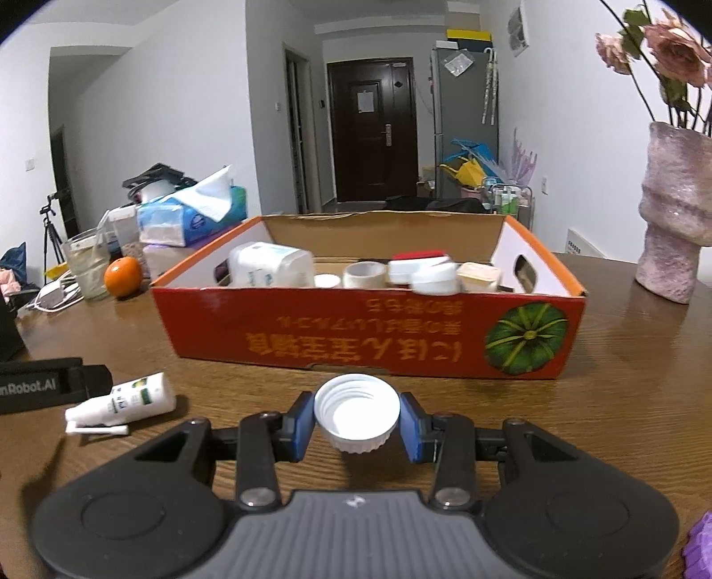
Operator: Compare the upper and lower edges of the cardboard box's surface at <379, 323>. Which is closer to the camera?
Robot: The upper edge
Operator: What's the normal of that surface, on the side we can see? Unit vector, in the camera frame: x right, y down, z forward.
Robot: [-0.17, 0.48, -0.86]
